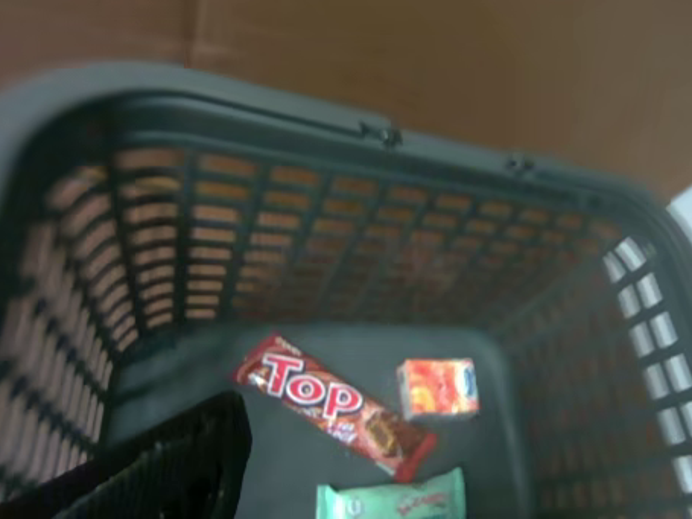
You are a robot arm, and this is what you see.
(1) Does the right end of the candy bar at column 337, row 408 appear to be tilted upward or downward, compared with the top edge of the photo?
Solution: Downward.
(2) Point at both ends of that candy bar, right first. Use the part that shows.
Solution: column 423, row 464 and column 251, row 351
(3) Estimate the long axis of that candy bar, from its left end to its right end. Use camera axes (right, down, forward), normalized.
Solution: (0.80, 0.60, -0.04)
